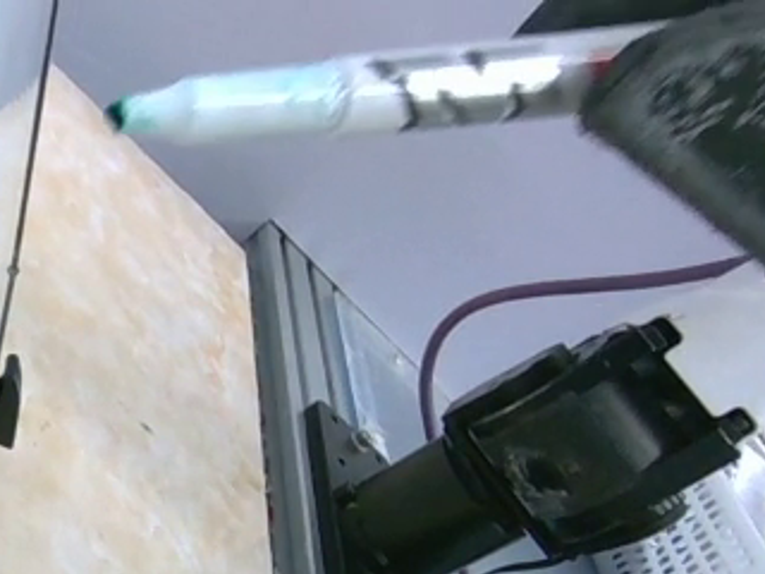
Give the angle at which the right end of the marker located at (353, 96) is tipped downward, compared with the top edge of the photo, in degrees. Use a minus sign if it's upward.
-6
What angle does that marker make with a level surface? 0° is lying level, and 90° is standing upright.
38°
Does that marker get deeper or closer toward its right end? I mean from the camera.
deeper
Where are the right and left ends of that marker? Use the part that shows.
(652, 65) and (106, 121)
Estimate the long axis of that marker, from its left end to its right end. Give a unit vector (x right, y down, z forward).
[0.87, -0.05, 0.50]
